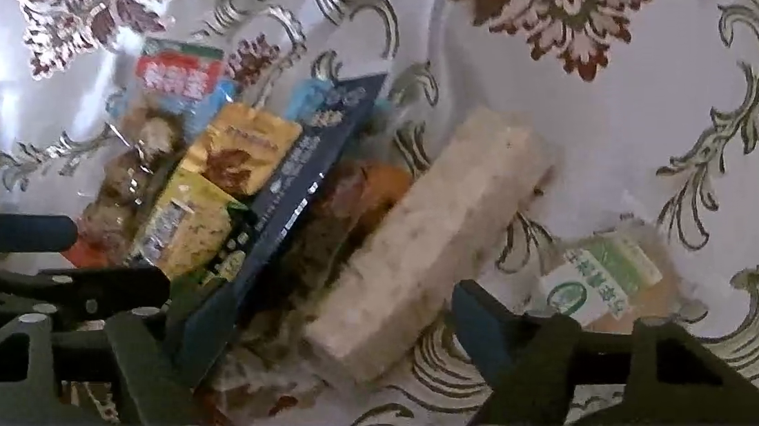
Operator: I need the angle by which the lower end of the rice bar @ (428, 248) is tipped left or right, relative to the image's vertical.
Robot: 38° left
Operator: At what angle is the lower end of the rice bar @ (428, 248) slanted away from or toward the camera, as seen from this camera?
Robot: 20° toward the camera
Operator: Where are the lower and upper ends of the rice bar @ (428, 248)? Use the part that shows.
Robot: (326, 372) and (524, 120)
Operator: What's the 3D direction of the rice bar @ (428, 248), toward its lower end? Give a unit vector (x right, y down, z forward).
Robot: (-0.62, 0.73, -0.31)
